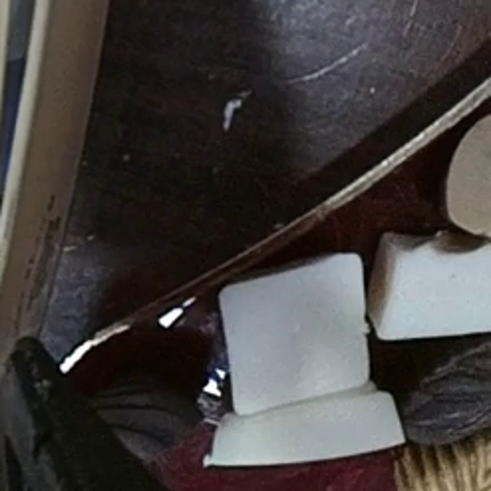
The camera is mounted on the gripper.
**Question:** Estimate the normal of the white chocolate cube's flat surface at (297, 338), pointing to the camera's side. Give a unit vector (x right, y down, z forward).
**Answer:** (0.03, 0.25, -0.97)

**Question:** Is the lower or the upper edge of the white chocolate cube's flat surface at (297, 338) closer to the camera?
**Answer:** Upper

